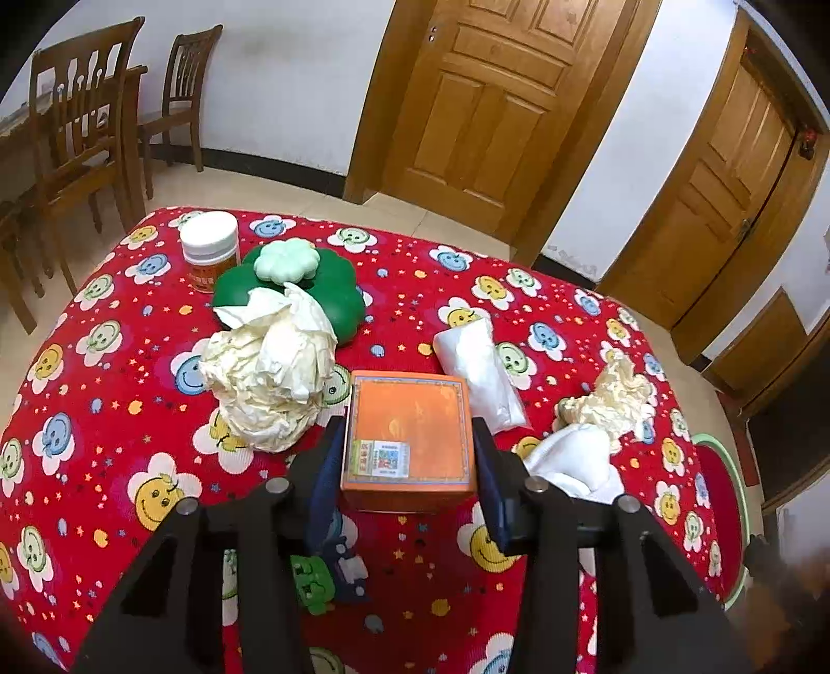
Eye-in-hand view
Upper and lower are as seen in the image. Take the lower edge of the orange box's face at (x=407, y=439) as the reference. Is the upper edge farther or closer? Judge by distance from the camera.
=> Farther
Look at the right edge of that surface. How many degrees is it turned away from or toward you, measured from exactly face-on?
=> Away from me by 5 degrees
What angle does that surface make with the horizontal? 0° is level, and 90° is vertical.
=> 12 degrees
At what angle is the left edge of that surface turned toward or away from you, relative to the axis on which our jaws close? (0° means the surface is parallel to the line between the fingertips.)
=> Toward me by 4 degrees
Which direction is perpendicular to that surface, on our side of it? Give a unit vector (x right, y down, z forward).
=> (0.10, -0.57, -0.82)
